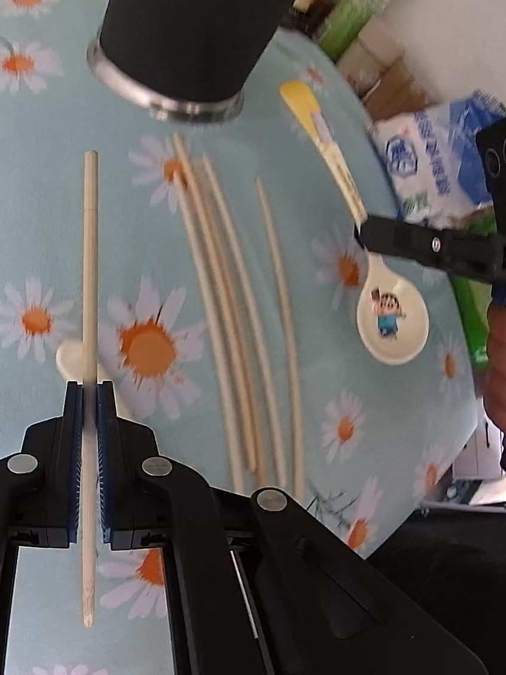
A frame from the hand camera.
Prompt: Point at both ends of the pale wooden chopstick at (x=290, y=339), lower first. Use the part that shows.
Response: (x=297, y=502) and (x=256, y=178)

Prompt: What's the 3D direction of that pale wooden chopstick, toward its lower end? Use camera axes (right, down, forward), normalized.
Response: x=0.13, y=0.98, z=-0.15

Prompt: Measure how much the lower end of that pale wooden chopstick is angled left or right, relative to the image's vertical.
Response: right by 7 degrees

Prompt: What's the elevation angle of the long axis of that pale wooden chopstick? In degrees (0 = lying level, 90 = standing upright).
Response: 0 degrees

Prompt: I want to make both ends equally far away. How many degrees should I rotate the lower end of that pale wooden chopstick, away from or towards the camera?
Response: turn it away from the camera by 9 degrees

